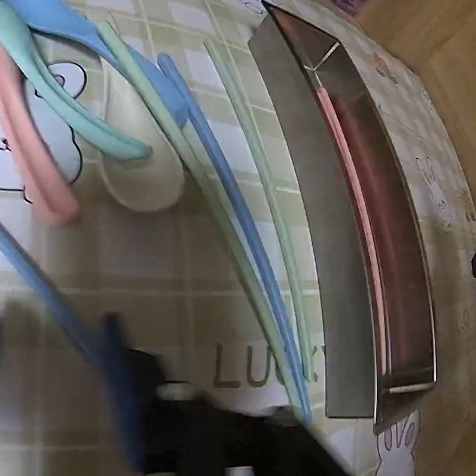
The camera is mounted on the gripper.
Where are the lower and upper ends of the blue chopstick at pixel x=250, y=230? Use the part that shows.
x=306, y=419 and x=159, y=54
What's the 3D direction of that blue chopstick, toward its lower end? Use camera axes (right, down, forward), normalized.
(0.39, 0.92, -0.09)
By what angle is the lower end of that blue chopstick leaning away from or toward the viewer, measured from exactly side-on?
7 degrees toward the viewer
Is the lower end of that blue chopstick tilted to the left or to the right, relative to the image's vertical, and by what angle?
22 degrees to the right
